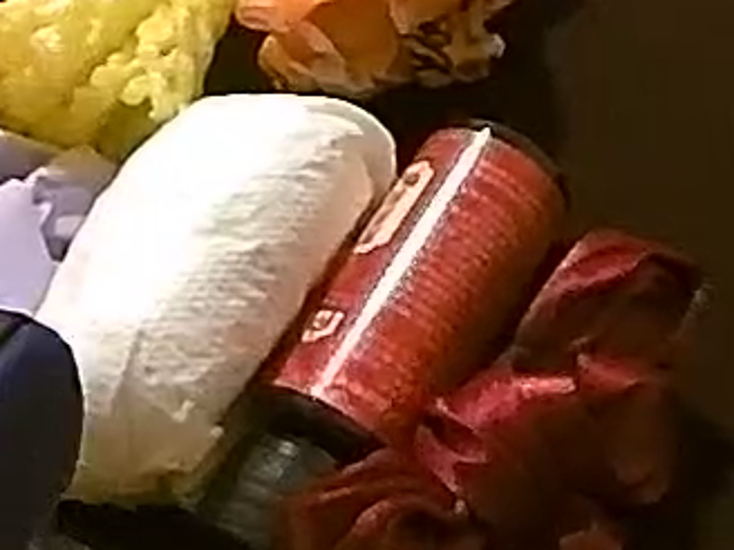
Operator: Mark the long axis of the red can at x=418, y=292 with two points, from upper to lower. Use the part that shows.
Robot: x=531, y=145 and x=305, y=439
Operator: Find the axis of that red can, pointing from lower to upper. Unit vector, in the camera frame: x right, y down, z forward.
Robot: (0.56, -0.70, 0.44)
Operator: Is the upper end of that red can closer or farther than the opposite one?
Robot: Farther
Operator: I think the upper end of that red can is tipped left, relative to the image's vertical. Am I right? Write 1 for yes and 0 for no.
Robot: 0
